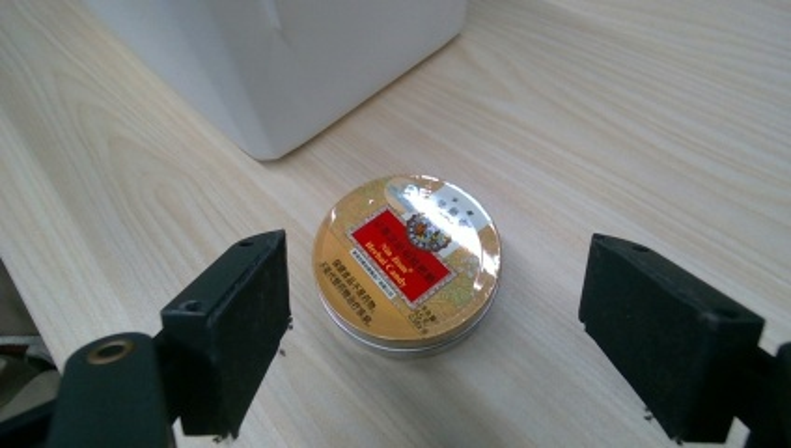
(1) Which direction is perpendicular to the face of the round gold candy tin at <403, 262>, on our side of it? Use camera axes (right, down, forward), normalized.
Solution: (-0.04, -0.53, -0.85)
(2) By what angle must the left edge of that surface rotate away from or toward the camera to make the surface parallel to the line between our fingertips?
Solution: Turn it toward the camera by 3 deg.
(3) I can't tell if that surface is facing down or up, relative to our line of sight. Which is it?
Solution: Up.
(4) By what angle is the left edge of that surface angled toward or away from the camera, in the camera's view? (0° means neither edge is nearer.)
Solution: Away by 1 deg.
